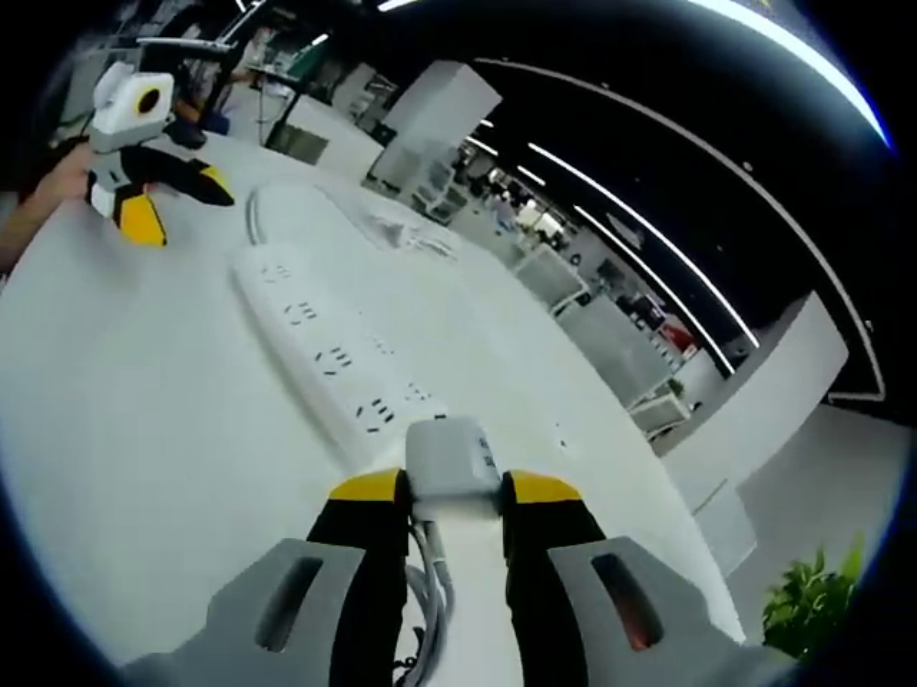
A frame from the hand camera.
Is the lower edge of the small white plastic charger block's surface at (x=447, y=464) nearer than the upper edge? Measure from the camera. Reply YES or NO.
YES
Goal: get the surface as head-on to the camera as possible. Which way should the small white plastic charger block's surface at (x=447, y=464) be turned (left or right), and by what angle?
Turn it 5 deg right
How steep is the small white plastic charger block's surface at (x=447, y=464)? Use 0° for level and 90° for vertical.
42 deg
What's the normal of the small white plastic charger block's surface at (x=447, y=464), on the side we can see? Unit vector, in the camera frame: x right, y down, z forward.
[-0.05, -0.91, -0.42]
